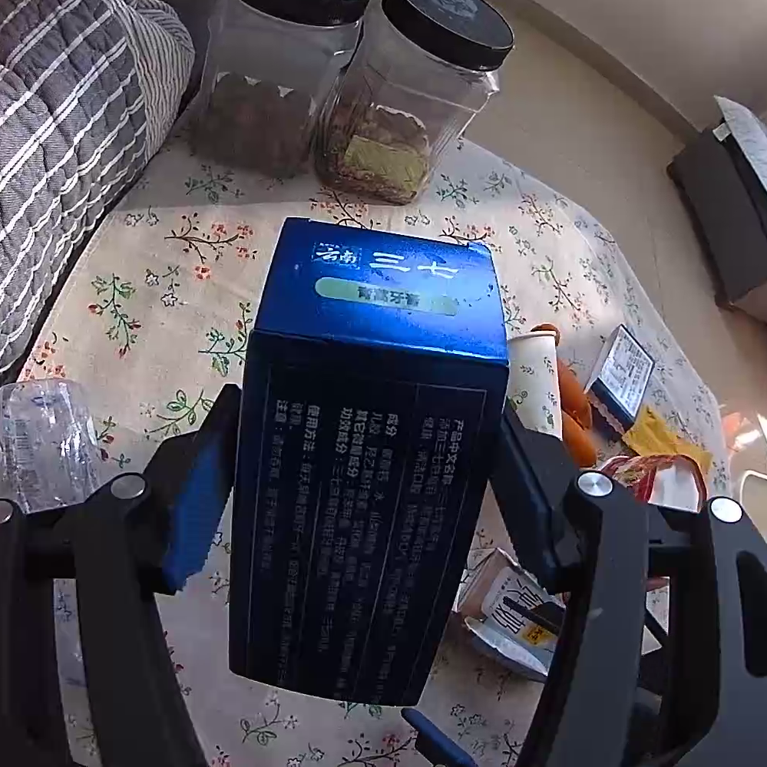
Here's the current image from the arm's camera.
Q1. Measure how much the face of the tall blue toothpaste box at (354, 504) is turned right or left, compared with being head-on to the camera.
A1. 0 degrees.

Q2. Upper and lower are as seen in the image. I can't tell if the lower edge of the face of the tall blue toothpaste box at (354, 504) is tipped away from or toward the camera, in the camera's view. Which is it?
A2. Away.

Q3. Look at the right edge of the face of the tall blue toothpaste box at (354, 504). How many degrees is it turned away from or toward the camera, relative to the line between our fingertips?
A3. 0 degrees.

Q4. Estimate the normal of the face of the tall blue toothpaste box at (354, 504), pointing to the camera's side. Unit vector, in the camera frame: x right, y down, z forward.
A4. (0.06, 0.24, -0.97)

